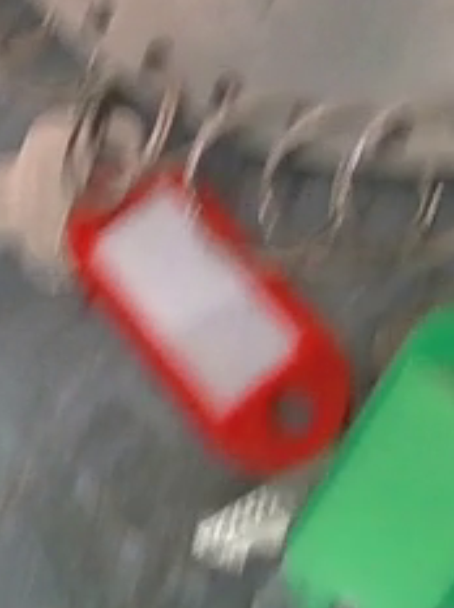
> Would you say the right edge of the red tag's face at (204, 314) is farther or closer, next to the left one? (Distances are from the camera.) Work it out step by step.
Normal (right, down, forward): x=-0.18, y=-0.06, z=-0.98
Result: Closer
